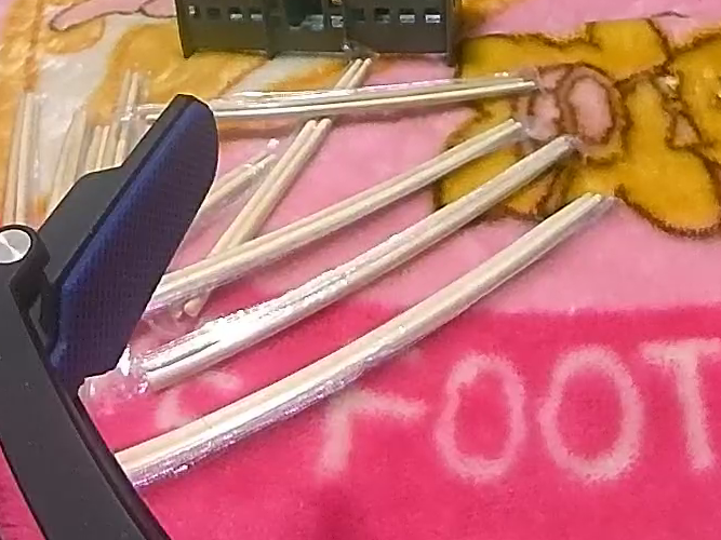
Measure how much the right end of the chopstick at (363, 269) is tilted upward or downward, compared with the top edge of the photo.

up by 29 degrees

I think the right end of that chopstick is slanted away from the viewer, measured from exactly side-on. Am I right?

yes

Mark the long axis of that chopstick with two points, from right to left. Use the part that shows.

(575, 140) and (143, 375)

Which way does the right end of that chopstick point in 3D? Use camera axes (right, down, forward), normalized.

x=0.82, y=-0.48, z=0.32

